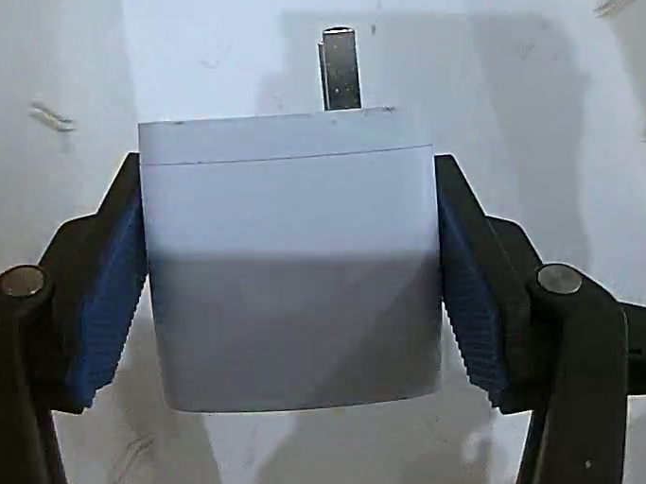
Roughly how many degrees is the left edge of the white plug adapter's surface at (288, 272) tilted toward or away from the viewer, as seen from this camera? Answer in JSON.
{"direction": "none", "degrees": 0}
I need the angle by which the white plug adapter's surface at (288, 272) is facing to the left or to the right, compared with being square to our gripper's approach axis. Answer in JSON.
{"direction": "left", "degrees": 2}
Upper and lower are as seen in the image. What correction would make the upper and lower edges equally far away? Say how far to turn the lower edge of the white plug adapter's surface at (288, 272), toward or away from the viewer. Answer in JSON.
{"turn": "toward", "degrees": 8}
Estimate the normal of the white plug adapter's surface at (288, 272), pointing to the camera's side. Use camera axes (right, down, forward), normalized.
[0.05, 0.09, -0.99]
